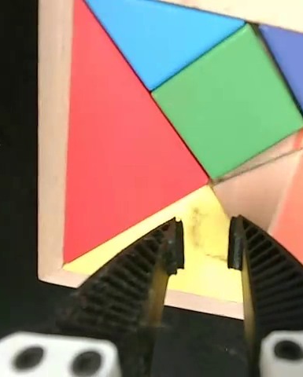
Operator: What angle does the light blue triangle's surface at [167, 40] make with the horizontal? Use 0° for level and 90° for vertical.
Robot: 1°
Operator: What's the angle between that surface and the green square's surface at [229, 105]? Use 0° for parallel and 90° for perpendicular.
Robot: 1°
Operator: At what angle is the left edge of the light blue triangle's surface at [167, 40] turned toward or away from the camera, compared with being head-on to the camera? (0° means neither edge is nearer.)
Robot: 6° away
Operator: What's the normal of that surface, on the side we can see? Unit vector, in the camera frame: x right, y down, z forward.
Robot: [-0.15, 0.40, -0.91]
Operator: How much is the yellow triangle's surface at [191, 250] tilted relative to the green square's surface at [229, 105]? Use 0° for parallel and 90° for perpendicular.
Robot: 3°
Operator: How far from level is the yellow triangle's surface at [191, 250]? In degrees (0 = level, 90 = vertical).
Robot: 1°
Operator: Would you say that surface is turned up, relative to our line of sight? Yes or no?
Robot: No
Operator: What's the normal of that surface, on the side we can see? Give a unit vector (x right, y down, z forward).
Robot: [-0.12, 0.43, -0.89]
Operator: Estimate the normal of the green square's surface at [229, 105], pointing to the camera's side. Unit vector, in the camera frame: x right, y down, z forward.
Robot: [-0.16, 0.41, -0.90]
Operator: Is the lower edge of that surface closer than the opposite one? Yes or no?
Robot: No
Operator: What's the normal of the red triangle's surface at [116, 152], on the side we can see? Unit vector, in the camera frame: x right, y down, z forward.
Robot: [-0.15, 0.41, -0.90]
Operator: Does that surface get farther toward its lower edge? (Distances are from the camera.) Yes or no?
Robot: Yes
